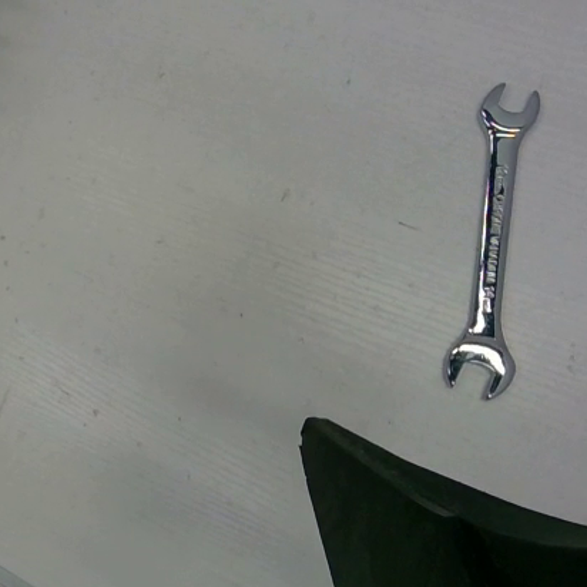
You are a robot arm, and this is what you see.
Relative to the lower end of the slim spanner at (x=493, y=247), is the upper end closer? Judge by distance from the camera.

No

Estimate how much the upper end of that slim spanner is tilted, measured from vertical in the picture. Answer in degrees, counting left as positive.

-7

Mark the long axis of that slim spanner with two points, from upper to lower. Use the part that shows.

(x=512, y=83) and (x=476, y=397)

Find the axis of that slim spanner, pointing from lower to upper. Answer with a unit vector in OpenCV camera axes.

x=0.10, y=-0.99, z=0.11

